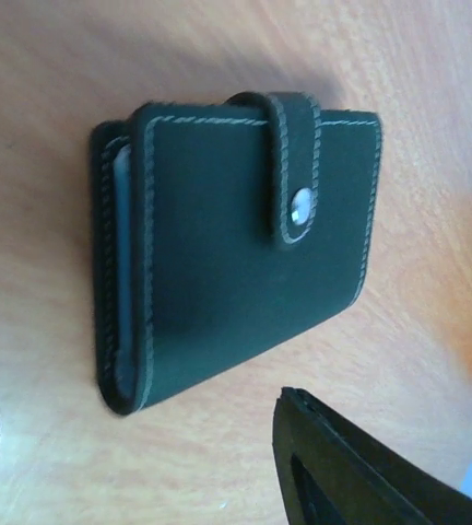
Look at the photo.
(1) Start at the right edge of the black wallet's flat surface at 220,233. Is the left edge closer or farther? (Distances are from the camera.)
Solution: Closer.
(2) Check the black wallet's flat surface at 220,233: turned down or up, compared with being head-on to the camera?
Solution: Down.
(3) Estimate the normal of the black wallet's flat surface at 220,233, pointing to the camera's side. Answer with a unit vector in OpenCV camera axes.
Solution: x=0.76, y=0.25, z=-0.60
